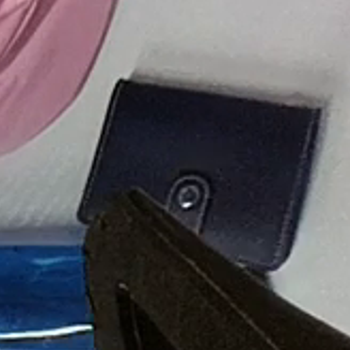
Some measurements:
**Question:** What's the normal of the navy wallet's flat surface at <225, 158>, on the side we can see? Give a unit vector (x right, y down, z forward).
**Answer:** (-0.20, -0.14, -0.97)

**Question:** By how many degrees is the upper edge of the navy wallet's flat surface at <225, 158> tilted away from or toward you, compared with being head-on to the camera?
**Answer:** 9° away

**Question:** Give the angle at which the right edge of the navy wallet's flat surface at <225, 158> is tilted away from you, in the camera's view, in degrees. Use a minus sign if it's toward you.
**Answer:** -8

